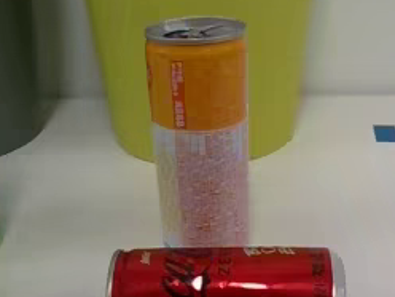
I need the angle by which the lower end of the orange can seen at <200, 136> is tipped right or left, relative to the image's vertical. 4 deg right
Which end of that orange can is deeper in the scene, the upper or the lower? The lower end
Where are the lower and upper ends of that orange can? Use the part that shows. <208, 247> and <193, 18>
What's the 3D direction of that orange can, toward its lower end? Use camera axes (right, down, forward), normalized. x=0.06, y=0.91, z=0.41
